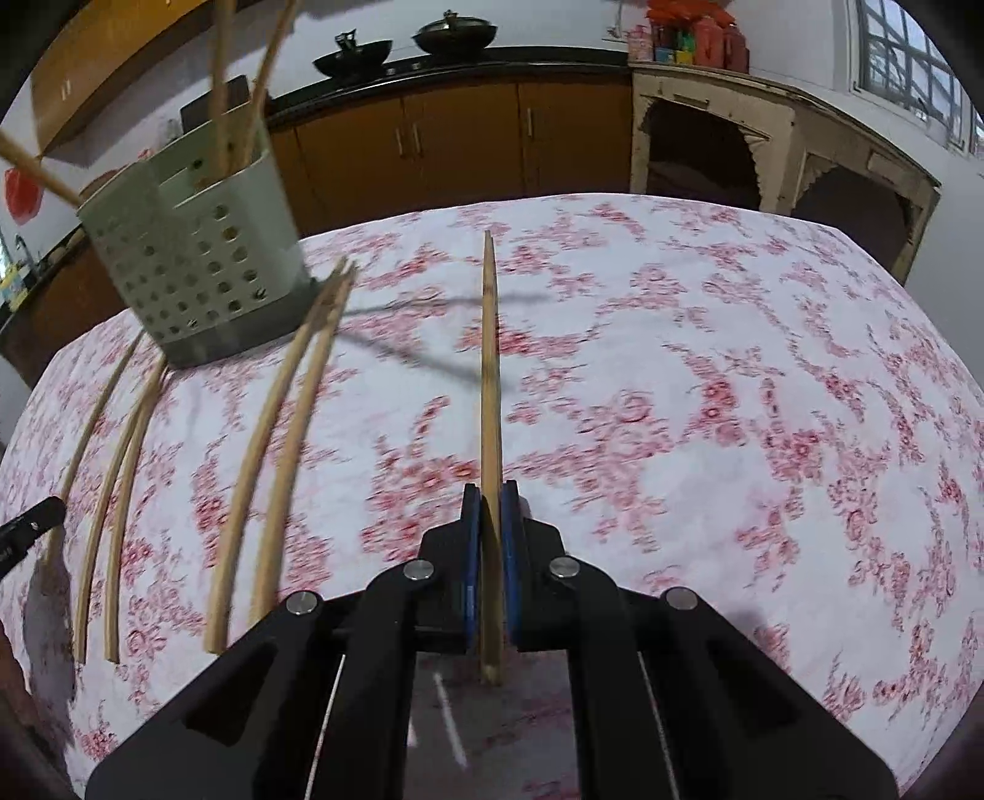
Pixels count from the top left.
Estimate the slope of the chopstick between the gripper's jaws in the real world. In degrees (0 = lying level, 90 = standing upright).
1°
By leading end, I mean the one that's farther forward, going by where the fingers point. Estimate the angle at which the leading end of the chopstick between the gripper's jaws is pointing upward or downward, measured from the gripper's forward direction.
34° up
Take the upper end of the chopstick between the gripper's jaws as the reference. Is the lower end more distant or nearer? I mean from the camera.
nearer
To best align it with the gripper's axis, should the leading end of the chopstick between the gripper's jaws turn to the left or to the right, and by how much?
turn it 1° right
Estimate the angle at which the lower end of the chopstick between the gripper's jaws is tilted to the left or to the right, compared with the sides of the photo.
1° right
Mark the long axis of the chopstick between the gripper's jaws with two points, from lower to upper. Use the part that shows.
(493, 684) and (489, 231)
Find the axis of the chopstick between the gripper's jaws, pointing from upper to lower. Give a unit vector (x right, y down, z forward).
x=0.01, y=0.76, z=-0.65
